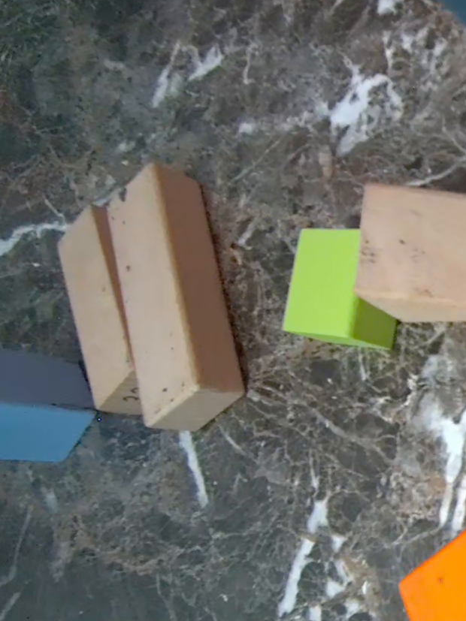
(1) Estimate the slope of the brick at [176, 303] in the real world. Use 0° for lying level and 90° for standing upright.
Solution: 0 deg
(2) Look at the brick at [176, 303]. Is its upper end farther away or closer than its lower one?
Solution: Farther away
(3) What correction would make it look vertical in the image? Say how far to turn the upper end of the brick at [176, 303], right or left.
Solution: Turn it right by 10 deg
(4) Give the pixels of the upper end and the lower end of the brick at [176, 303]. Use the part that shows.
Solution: [151, 163] and [198, 429]
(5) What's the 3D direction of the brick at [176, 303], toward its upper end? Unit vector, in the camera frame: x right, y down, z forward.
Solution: x=-0.08, y=-0.84, z=0.53
